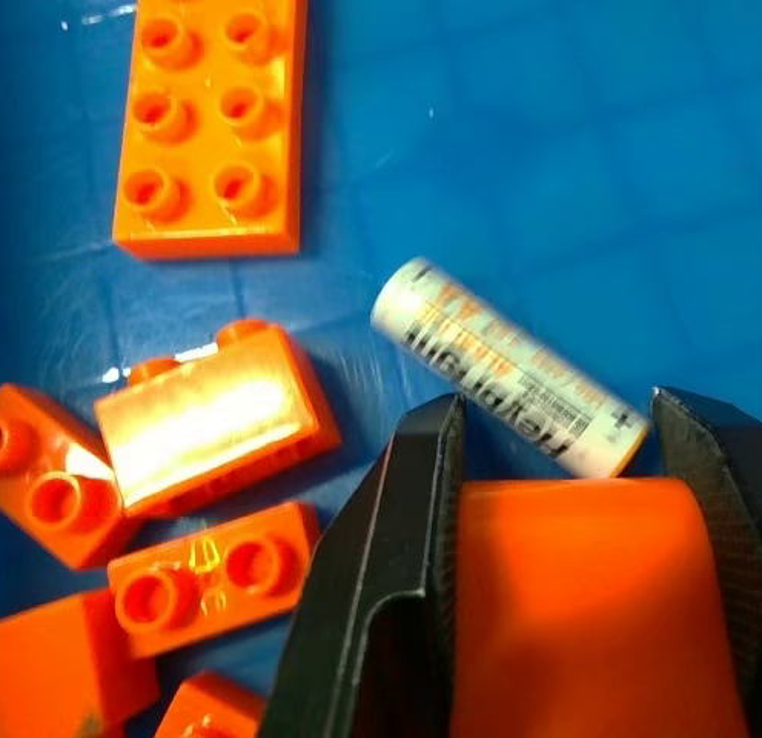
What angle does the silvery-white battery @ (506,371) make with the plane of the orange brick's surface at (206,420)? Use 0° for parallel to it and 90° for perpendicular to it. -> 2°
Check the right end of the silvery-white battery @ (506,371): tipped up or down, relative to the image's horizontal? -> Down
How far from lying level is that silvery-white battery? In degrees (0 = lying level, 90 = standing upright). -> 0°
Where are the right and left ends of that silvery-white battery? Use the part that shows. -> (628,461) and (386,283)
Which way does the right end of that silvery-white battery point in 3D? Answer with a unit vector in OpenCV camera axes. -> [0.76, 0.59, -0.27]
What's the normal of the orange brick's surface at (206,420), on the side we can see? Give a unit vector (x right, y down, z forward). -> [-0.14, -0.21, -0.97]
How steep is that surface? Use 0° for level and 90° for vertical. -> 3°
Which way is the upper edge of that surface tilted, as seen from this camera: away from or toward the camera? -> Away from the camera
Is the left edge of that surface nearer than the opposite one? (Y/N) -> N
